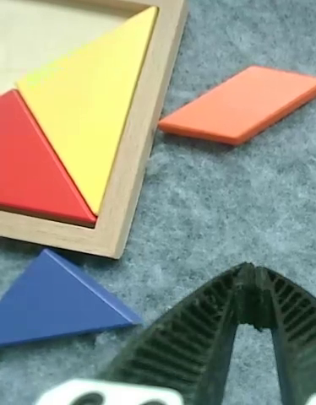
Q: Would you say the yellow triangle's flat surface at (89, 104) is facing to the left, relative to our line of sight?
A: yes
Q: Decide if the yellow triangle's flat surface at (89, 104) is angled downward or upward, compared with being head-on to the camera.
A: up
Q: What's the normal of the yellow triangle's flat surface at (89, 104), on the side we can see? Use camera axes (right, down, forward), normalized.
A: x=-0.24, y=-0.21, z=-0.95
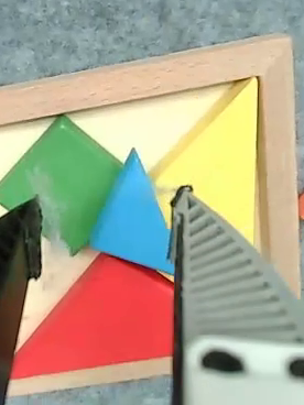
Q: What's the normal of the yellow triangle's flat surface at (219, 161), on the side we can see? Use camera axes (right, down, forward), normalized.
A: x=0.17, y=0.47, z=-0.87
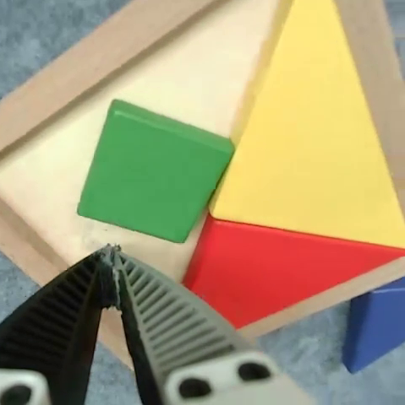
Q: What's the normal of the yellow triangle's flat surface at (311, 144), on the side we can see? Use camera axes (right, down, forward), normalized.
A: x=0.19, y=0.52, z=-0.83
